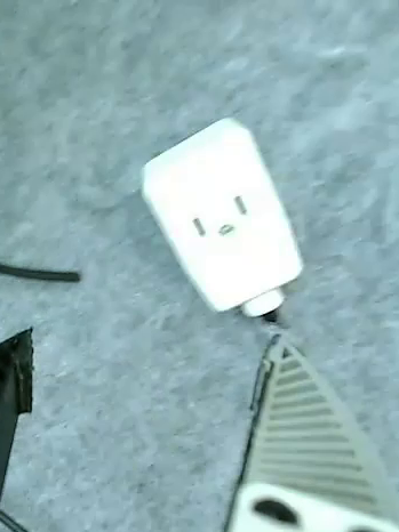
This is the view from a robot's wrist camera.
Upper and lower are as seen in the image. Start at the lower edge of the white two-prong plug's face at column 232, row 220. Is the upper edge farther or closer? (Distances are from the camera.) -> Closer
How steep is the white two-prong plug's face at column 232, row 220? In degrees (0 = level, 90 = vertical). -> 5°
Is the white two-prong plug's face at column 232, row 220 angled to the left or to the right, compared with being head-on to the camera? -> To the right
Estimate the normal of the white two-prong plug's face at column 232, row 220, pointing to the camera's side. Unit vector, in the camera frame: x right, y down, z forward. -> (0.10, 0.37, -0.92)
